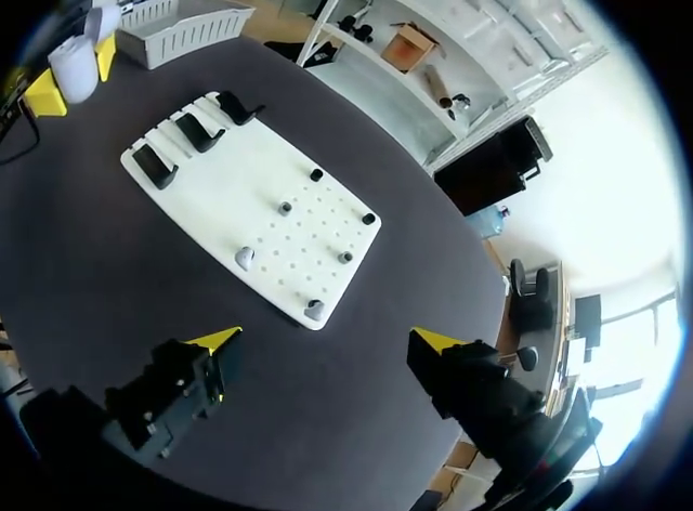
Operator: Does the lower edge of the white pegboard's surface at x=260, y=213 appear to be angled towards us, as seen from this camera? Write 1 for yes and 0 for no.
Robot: 1
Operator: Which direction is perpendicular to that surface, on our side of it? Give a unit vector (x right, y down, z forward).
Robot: [0.48, -0.23, -0.85]
